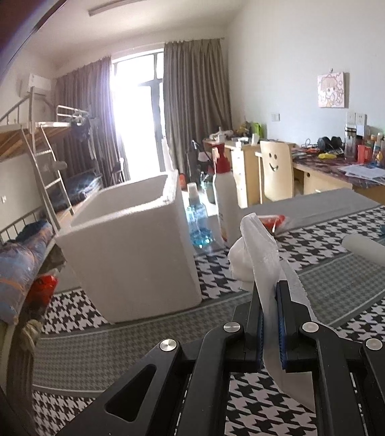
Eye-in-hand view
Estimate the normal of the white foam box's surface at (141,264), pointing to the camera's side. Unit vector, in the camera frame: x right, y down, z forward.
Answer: [0.08, 0.42, -0.90]
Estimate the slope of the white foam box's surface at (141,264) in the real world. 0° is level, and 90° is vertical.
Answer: 89°.
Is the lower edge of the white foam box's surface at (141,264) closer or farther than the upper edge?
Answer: Farther.
